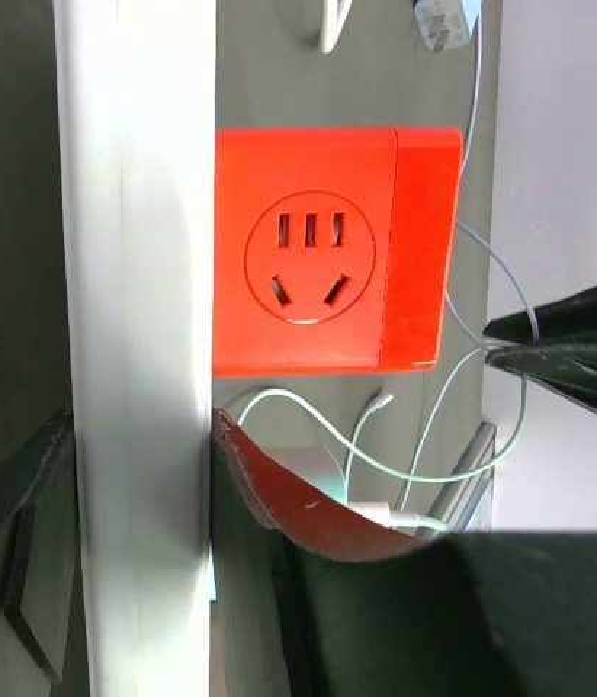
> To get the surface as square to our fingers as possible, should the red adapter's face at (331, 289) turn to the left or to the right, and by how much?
Turn it left by 4 deg.
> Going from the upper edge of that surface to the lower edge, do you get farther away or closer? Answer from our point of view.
Farther away.
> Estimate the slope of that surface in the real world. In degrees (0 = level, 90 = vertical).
44 deg.
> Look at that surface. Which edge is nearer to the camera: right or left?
Left.
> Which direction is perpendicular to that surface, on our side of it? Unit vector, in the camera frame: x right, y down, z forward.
(0.30, 0.23, -0.93)
